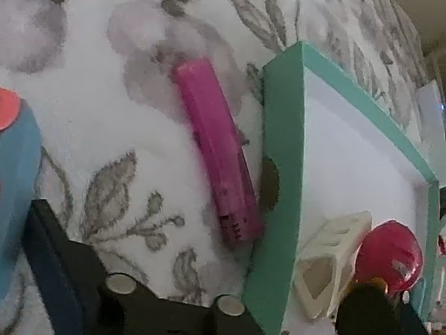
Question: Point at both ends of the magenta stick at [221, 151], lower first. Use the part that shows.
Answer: [244, 245] and [189, 60]

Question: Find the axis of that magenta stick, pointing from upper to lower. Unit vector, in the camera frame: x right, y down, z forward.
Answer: x=0.32, y=0.95, z=0.05

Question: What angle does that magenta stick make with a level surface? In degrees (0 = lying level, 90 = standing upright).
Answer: 1°

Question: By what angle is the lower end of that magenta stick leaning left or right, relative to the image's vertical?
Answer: right by 17°

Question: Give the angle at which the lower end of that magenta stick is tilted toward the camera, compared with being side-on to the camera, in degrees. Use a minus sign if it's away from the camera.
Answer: -1

